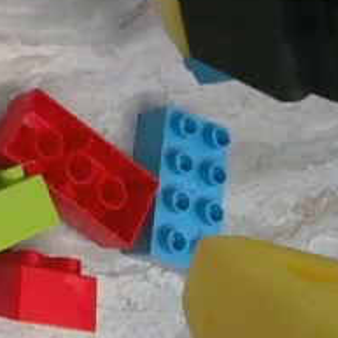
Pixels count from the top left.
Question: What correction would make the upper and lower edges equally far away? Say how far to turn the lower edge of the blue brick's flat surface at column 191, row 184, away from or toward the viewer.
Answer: Turn it 8 deg away from the viewer.

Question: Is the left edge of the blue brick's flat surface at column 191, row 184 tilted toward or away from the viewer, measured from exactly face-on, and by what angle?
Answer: 39 deg toward.

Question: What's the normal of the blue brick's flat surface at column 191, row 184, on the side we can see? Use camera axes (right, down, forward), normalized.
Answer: (0.61, -0.12, -0.78)

